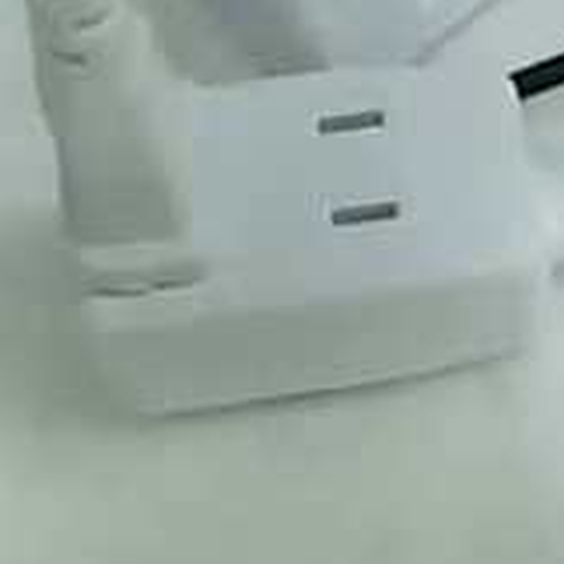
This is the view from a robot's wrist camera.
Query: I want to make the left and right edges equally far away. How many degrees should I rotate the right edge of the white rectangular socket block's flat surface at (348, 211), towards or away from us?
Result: Turn it 13 degrees away from us.
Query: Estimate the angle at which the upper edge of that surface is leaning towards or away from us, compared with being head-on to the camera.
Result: 33 degrees away from us.
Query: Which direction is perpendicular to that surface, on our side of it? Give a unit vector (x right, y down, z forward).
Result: x=-0.23, y=-0.50, z=-0.84
